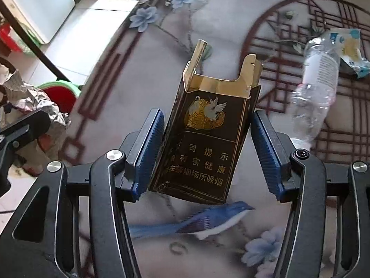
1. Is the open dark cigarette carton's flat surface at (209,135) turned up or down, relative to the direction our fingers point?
up
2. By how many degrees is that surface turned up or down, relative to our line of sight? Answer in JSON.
{"direction": "down", "degrees": 4}
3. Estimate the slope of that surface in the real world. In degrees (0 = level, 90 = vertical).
19°
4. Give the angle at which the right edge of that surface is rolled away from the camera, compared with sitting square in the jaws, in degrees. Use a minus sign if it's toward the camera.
-9
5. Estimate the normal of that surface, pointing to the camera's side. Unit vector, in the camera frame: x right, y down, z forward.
[-0.24, 0.08, -0.97]
